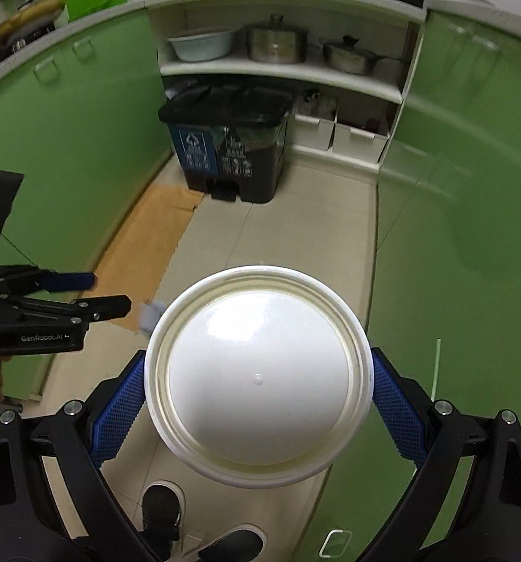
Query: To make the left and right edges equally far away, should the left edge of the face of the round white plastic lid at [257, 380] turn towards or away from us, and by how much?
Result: 0°.
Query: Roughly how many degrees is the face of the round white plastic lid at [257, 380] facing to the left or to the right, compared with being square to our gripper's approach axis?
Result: 1° to the left.
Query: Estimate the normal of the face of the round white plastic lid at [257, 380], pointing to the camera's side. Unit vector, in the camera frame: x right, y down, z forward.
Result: [0.01, -0.34, -0.94]
